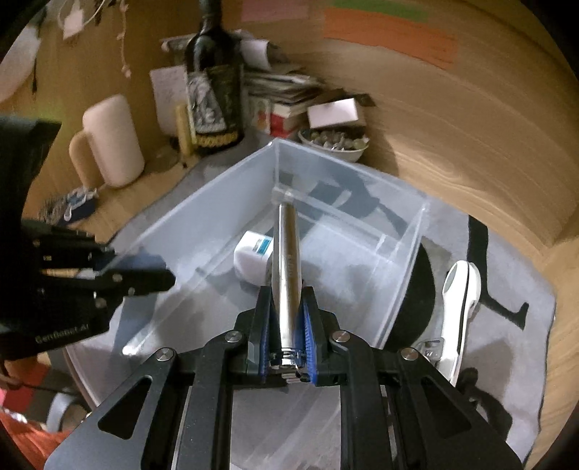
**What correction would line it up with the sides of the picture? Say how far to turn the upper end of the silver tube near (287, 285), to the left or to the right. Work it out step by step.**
Ends: upper (285, 202); lower (289, 366)
Result: Turn it 1 deg to the right

